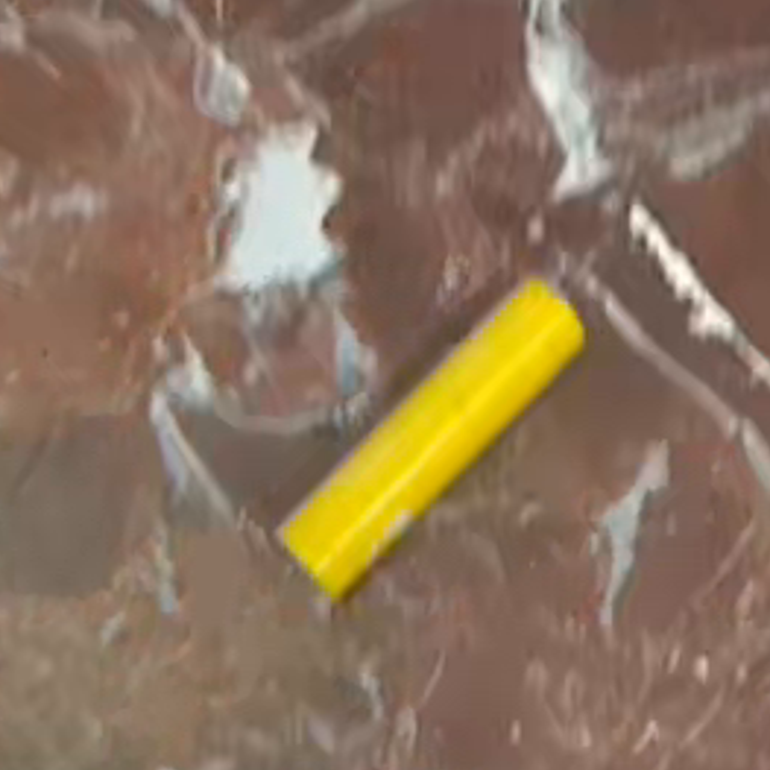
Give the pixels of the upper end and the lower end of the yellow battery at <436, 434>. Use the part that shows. <564, 303> and <304, 568>
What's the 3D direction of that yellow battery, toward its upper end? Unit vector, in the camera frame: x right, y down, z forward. (0.72, -0.68, 0.16)
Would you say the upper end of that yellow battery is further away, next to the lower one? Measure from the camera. Yes
